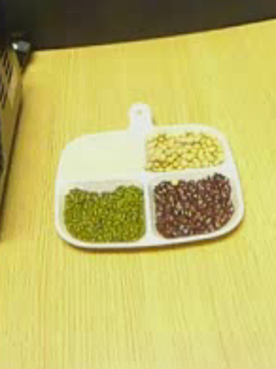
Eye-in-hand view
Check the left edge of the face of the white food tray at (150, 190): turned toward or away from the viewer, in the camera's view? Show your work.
Normal (right, down, forward): x=-0.15, y=-0.55, z=-0.82
Result: Away from the viewer
